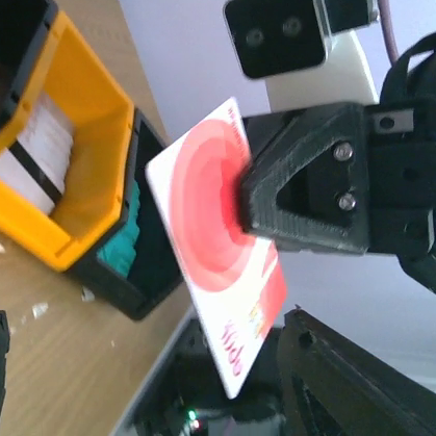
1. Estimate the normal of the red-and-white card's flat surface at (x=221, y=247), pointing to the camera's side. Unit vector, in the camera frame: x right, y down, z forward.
x=0.86, y=0.01, z=-0.51
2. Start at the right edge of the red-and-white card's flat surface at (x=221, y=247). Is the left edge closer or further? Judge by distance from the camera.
closer
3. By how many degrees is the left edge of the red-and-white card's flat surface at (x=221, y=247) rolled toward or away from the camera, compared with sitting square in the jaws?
49° toward
